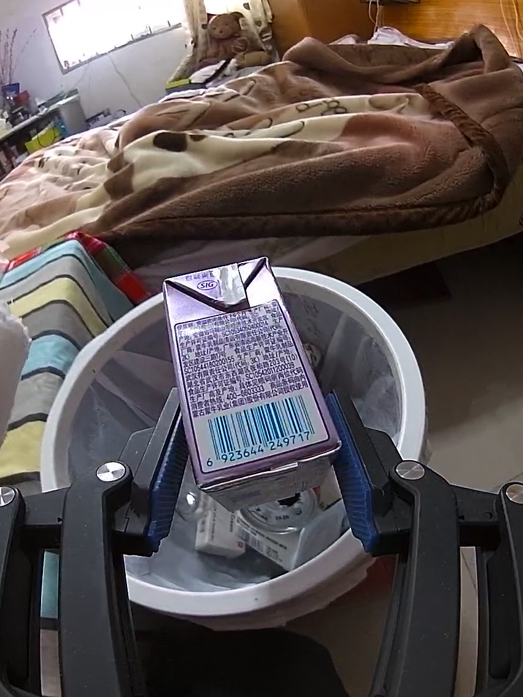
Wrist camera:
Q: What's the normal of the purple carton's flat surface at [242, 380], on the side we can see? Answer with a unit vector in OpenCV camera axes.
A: [-0.06, -0.51, -0.86]
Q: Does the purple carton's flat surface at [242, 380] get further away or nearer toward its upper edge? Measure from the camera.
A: further away
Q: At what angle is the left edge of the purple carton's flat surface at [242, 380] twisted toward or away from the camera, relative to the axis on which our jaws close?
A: 5 deg away
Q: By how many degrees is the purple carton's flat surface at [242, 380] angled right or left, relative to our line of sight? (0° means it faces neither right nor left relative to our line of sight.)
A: 6 deg left
